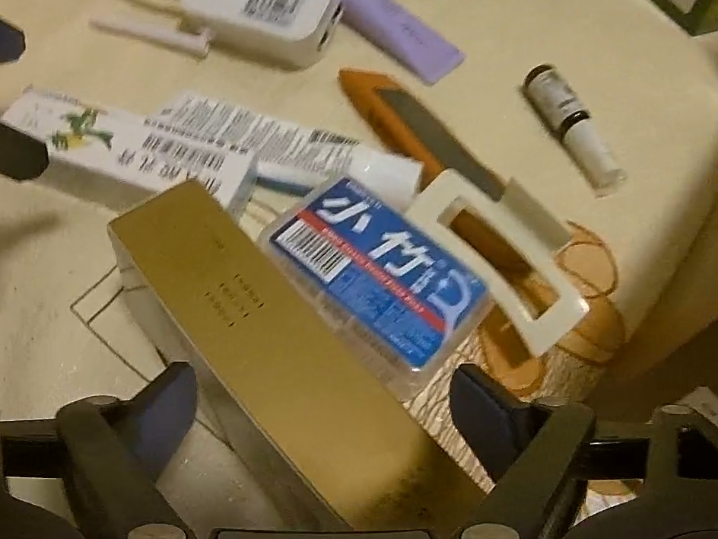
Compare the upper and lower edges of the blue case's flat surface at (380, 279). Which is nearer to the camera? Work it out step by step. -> Normal (right, down, forward): x=0.17, y=-0.51, z=-0.84
Result: Lower.
